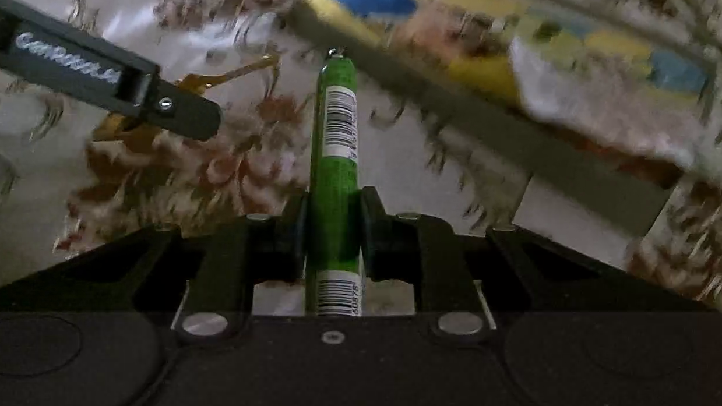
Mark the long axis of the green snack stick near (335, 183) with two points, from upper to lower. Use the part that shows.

(335, 49) and (334, 316)

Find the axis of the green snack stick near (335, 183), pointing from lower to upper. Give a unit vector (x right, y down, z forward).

(-0.03, -0.85, 0.53)

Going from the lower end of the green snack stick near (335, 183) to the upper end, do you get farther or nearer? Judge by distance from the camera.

Farther.

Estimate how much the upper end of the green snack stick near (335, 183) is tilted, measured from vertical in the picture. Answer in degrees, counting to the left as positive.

0

